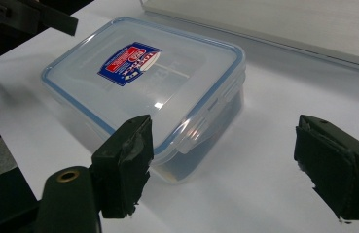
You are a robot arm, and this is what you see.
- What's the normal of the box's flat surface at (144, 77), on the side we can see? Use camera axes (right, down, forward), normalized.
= [-0.30, -0.55, -0.78]
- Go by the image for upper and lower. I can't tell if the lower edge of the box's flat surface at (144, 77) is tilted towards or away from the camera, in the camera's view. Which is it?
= Towards
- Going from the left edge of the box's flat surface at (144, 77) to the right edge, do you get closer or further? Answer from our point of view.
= Closer
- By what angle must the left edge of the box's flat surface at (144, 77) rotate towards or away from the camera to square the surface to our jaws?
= Turn it 12 degrees towards the camera
